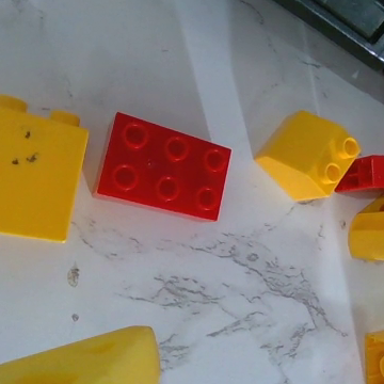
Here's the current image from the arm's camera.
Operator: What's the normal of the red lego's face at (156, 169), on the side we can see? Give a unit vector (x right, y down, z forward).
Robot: (0.29, -0.11, -0.95)
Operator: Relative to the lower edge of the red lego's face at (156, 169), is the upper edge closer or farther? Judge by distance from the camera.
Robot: Farther
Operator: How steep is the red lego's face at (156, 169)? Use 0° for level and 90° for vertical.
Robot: 2°
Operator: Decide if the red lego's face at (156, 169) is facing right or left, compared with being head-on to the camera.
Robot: Right
